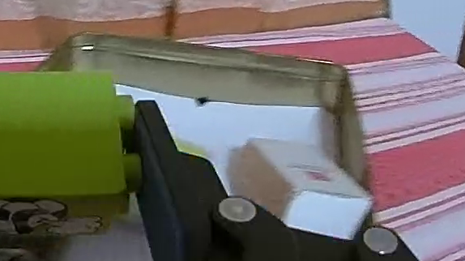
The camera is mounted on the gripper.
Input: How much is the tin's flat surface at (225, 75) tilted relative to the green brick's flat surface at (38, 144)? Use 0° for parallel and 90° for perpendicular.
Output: 54°.
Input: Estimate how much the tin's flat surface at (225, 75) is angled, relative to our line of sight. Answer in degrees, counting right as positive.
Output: -5
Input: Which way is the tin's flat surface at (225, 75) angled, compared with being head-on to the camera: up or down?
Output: Down.
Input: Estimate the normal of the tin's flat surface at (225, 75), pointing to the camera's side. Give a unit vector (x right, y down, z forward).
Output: x=-0.07, y=0.40, z=-0.92
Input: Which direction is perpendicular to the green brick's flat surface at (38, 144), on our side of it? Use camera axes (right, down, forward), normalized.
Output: x=0.32, y=-0.41, z=-0.85
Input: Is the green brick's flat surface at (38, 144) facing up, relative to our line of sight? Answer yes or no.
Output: Yes.
